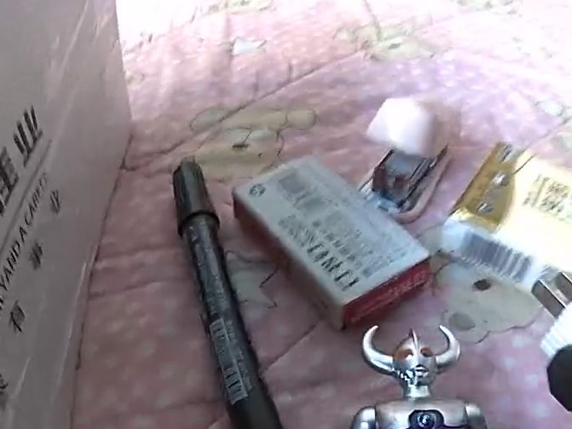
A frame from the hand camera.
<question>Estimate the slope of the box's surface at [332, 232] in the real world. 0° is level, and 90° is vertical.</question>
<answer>5 deg</answer>
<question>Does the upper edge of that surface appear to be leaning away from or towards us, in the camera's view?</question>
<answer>away</answer>
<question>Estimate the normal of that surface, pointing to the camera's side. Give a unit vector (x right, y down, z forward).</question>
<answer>(-0.14, -0.69, -0.71)</answer>
